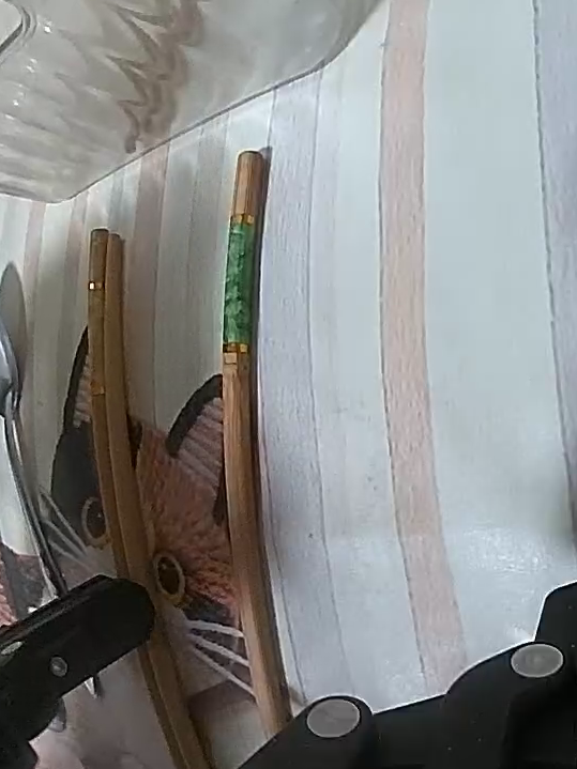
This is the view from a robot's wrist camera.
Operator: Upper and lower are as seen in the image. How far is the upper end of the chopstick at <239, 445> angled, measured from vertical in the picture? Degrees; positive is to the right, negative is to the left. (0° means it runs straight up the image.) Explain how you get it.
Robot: Ends: upper <252, 151>; lower <281, 735>
Result: -3
